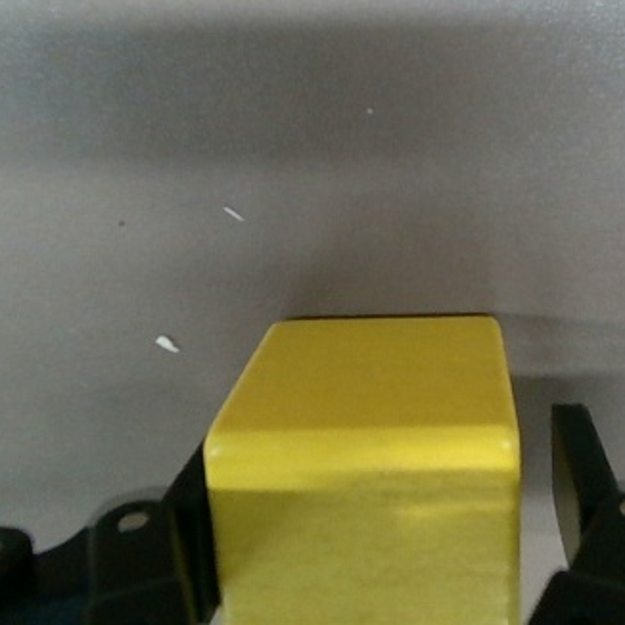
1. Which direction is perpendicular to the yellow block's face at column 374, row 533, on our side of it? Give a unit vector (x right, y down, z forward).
x=-0.19, y=0.37, z=-0.91
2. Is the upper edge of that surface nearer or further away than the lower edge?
Nearer
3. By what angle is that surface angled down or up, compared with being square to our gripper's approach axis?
Down by 4°
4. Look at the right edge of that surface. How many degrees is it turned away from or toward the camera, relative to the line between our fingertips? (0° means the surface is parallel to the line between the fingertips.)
Toward by 1°
